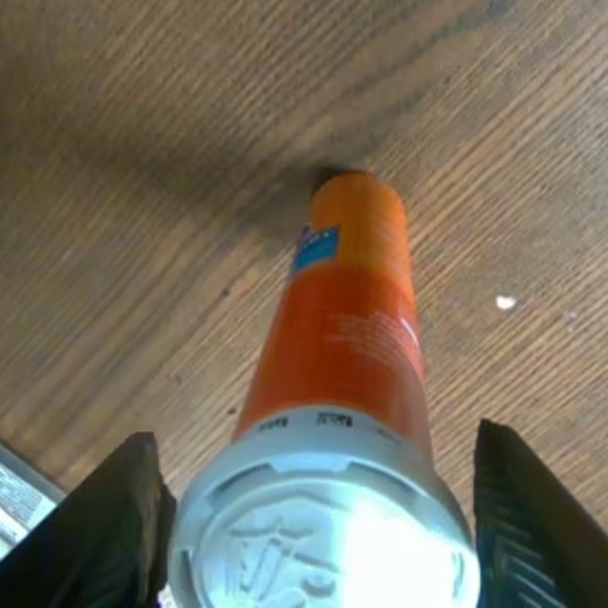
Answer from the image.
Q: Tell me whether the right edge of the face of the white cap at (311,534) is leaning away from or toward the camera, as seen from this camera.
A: Toward the camera
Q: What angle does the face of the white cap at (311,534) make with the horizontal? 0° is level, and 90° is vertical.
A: 5°
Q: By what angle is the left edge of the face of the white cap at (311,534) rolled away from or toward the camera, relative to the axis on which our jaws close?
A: 8° away from the camera
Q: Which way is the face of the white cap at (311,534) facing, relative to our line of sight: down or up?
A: Down
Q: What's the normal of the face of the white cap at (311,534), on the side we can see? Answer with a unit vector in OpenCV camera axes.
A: (-0.13, 0.33, -0.94)
